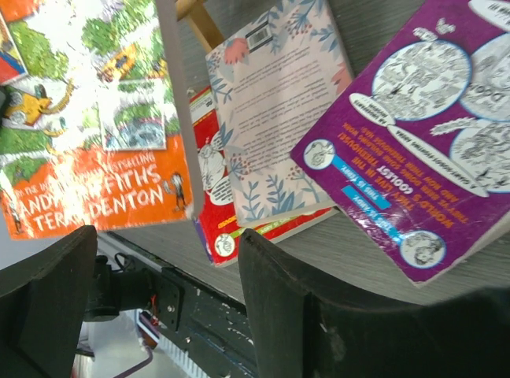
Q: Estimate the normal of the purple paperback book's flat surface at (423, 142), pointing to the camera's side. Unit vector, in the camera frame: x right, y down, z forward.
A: x=-0.54, y=-0.10, z=-0.84
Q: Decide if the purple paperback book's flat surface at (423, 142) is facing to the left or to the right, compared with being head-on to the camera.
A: left
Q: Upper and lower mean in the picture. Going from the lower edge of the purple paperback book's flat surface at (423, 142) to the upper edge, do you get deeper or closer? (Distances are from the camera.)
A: deeper
